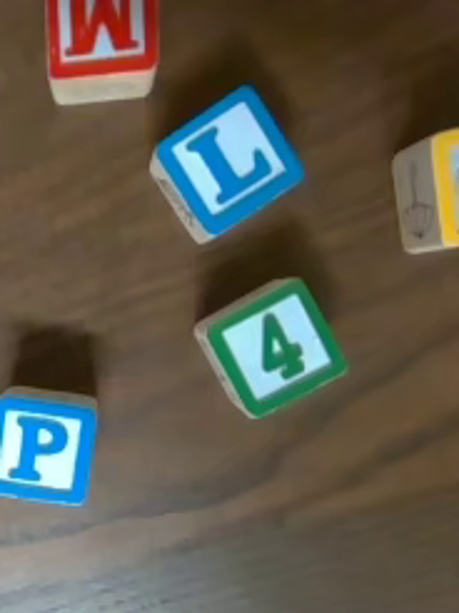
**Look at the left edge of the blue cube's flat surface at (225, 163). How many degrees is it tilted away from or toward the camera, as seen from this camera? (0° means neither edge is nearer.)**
6° toward the camera

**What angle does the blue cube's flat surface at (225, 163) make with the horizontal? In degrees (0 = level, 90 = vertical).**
2°

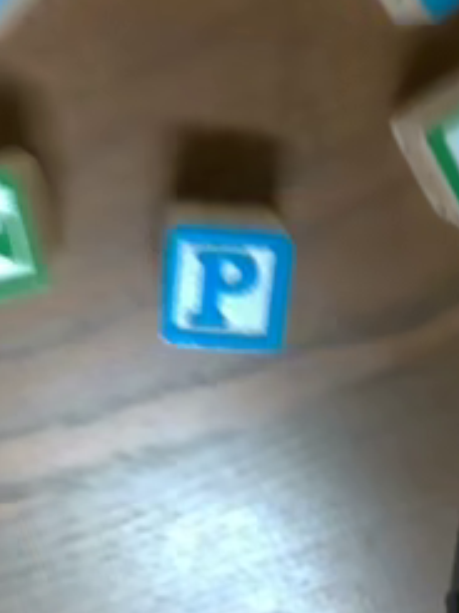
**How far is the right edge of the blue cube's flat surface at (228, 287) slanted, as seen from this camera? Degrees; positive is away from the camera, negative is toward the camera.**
4

